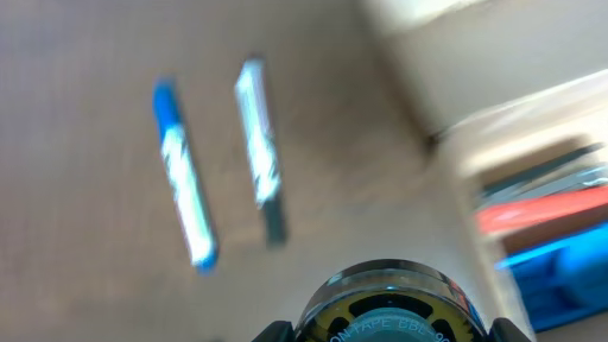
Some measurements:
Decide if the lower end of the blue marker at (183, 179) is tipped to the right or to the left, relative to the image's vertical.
Right
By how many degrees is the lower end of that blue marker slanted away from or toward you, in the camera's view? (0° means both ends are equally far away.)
21° toward
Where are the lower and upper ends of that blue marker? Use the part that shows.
(207, 270) and (157, 80)
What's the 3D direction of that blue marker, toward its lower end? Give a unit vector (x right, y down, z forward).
[0.28, 0.91, -0.30]
